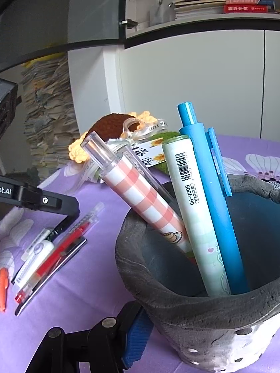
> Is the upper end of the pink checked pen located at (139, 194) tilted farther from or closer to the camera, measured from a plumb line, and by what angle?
5 degrees farther
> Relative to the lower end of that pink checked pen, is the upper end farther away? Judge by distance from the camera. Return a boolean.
false
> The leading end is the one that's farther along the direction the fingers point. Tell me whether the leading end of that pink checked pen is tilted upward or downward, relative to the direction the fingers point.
down
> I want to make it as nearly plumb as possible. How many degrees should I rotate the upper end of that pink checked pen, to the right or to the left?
turn it 26 degrees right
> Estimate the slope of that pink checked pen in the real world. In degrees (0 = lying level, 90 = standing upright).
63 degrees
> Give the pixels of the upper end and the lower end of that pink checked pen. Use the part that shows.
(87, 136) and (195, 250)
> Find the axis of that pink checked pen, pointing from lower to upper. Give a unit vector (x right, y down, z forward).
[-0.65, -0.69, -0.33]
